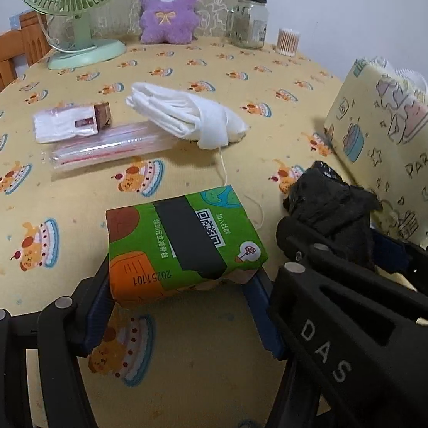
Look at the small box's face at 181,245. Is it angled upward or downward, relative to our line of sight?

up

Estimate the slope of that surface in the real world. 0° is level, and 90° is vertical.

6 degrees

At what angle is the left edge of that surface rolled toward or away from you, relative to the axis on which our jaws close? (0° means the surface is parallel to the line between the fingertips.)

1 degree away

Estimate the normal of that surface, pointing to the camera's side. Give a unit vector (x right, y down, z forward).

x=0.09, y=-0.68, z=-0.72

